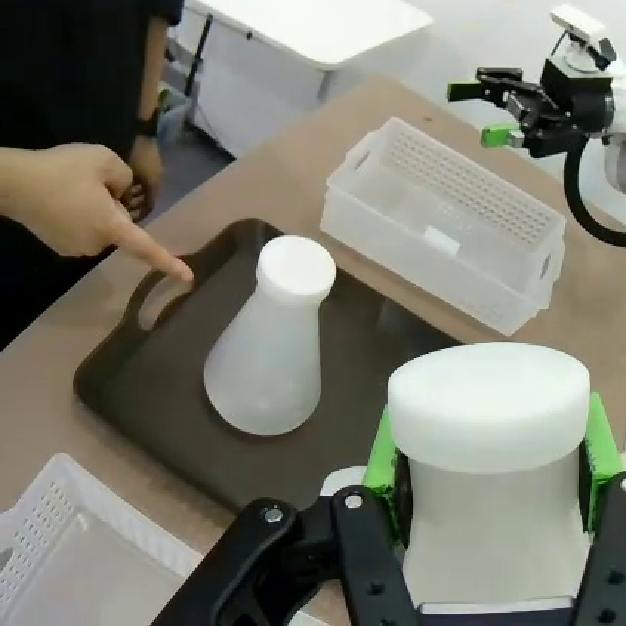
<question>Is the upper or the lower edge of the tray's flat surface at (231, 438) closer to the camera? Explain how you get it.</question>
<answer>Normal (right, down, forward): x=0.23, y=-0.59, z=-0.77
Result: lower</answer>
